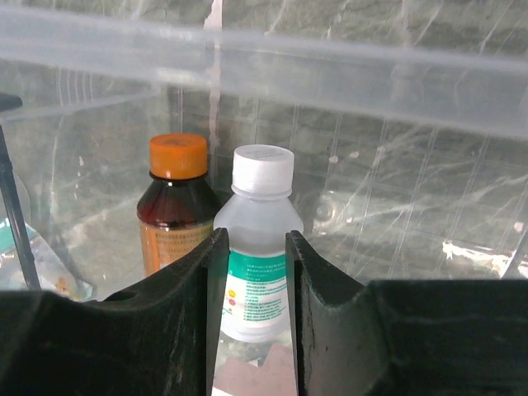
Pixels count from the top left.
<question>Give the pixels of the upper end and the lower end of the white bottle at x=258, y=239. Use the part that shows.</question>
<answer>x=262, y=144 and x=255, y=342</answer>
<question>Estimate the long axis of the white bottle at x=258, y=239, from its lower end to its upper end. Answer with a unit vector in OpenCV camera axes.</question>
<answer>(0.04, -0.97, -0.22)</answer>
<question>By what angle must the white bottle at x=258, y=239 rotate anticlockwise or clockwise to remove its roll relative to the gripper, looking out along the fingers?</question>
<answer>turn it 3° anticlockwise</answer>
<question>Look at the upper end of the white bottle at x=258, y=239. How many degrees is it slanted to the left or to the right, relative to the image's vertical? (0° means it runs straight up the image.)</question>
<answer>2° right</answer>
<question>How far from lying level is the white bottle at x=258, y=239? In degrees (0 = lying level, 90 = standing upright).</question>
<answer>11°</answer>
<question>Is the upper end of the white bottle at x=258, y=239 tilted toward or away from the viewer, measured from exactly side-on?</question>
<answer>toward</answer>
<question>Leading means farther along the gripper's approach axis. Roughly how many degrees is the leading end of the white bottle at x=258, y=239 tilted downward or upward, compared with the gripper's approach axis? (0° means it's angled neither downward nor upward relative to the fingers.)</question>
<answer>52° up</answer>
